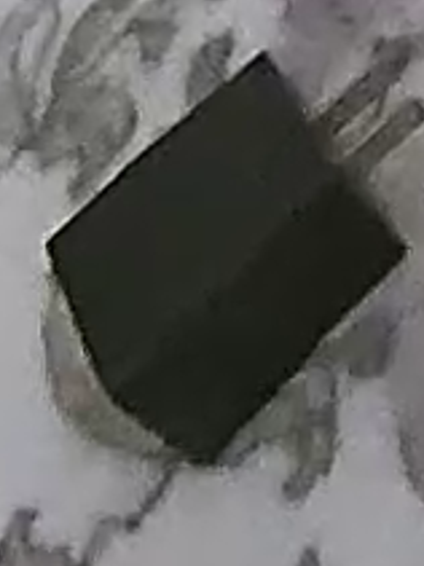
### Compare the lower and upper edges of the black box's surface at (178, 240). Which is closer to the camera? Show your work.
Normal (right, down, forward): [-0.54, -0.48, -0.69]
Result: The lower edge.

